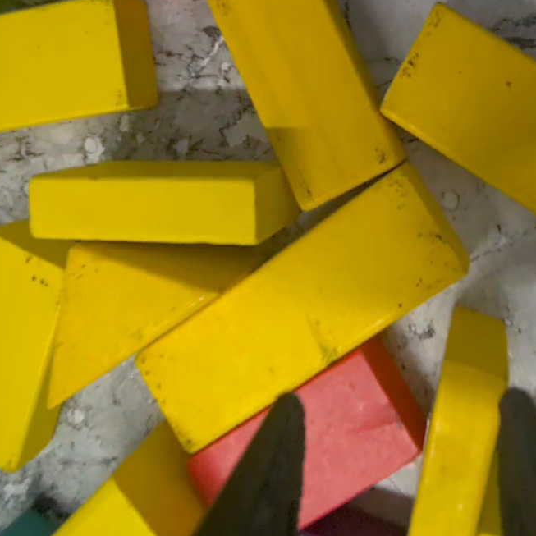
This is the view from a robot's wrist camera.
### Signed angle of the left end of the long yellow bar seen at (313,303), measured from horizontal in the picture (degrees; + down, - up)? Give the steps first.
Ends: left (162,415); right (440,208)
Result: 37

